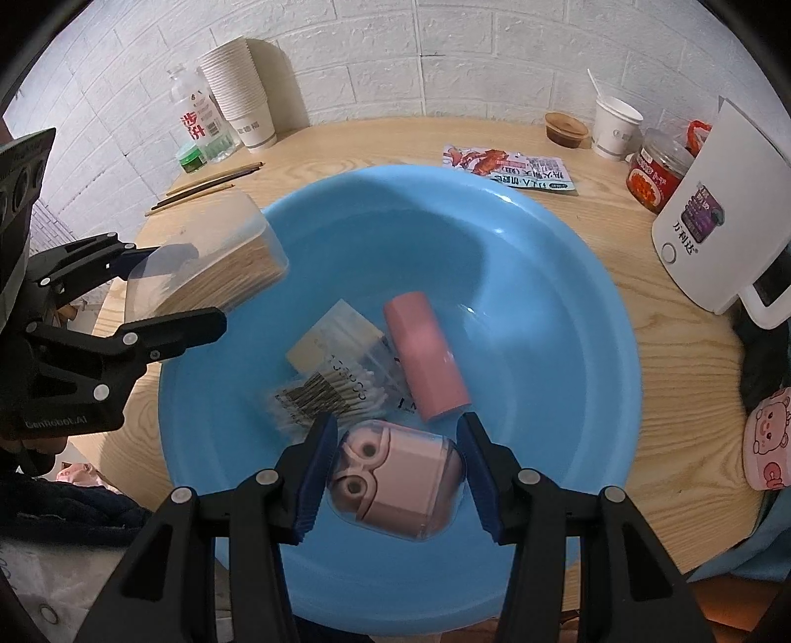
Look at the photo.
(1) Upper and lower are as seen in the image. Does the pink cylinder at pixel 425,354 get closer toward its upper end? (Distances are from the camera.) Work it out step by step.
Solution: Ends: upper 404,293; lower 444,416
Axis, lower to upper (right, down, forward): x=-0.26, y=-0.86, z=0.43
Result: No
